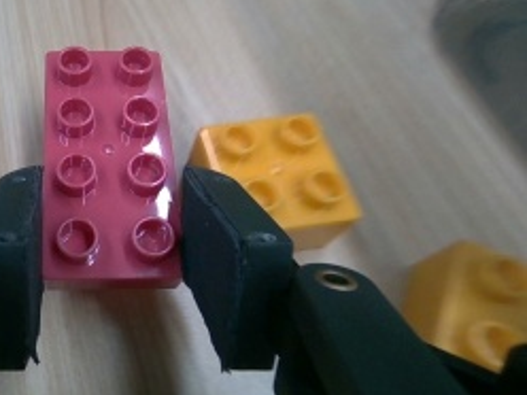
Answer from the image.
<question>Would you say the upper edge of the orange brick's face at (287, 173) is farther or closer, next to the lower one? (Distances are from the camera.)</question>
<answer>farther</answer>
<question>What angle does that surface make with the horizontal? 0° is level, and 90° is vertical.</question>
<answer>1°</answer>
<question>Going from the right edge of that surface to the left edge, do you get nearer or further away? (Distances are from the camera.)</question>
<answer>nearer</answer>
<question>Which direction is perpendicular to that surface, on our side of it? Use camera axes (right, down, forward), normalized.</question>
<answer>[0.30, -0.44, -0.85]</answer>
